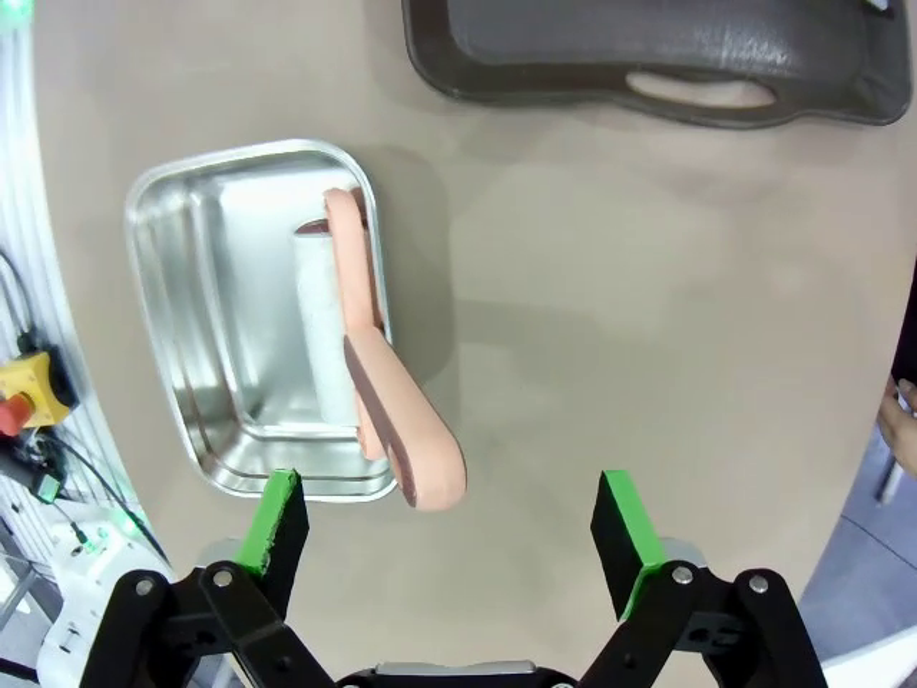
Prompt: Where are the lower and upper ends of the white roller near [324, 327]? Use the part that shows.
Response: [342, 428] and [308, 225]

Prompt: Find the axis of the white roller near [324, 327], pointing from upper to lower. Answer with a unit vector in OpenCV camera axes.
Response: [0.06, 0.91, 0.40]

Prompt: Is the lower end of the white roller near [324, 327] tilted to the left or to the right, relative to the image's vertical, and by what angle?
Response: to the right by 10 degrees

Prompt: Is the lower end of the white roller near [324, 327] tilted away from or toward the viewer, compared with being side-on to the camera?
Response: away from the viewer

